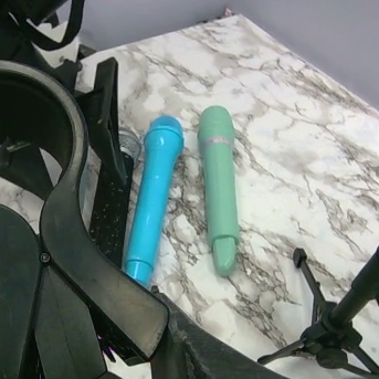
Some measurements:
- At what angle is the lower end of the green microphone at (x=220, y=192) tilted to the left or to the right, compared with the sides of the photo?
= 5° right
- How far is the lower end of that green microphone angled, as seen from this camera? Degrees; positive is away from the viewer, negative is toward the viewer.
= -40
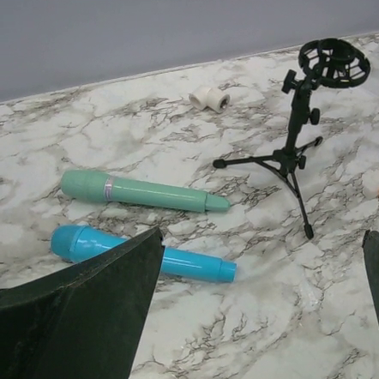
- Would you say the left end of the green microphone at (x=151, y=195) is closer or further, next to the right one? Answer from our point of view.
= further
